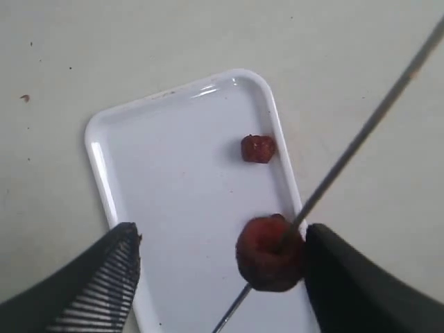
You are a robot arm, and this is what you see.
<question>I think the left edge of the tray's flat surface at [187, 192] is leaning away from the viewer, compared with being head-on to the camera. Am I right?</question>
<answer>yes</answer>
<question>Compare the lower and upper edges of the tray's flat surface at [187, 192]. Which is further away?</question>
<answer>the lower edge</answer>
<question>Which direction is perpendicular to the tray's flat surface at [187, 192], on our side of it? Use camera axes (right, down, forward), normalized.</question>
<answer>(-0.30, 0.20, -0.93)</answer>
